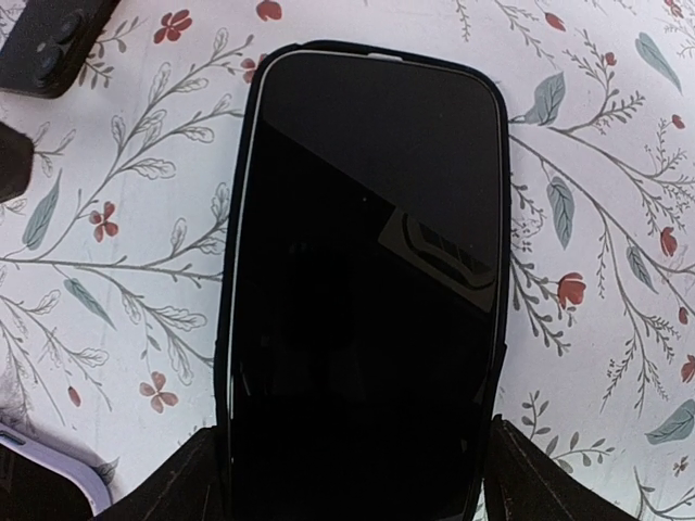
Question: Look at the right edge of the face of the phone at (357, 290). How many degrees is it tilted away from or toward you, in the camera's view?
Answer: away from me by 3 degrees

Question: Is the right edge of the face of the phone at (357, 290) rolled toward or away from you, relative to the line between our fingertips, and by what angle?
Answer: away from me by 2 degrees

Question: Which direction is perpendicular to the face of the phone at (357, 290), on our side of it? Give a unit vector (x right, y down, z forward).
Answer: x=0.03, y=-0.03, z=-1.00

